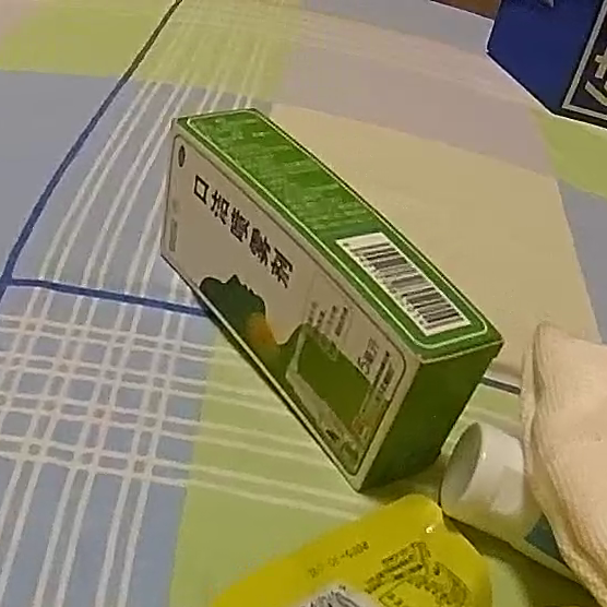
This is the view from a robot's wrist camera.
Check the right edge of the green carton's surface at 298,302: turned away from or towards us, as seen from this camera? towards
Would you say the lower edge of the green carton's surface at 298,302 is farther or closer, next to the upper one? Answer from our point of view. farther
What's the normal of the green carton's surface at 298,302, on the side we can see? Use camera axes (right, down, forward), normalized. x=-0.79, y=0.23, z=-0.56
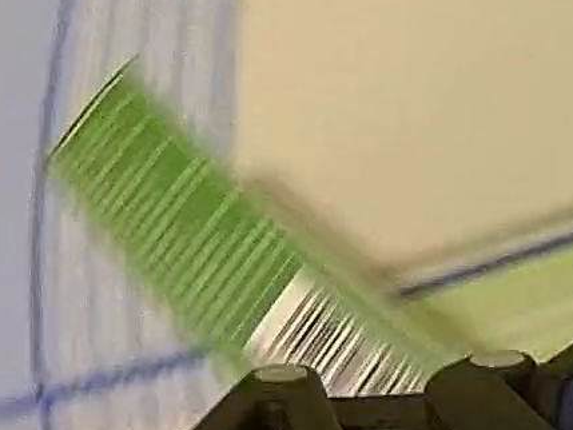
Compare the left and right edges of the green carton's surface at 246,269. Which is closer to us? right
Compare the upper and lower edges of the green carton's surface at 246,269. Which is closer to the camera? lower
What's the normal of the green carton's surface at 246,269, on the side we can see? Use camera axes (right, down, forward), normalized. x=-0.41, y=-0.41, z=-0.82
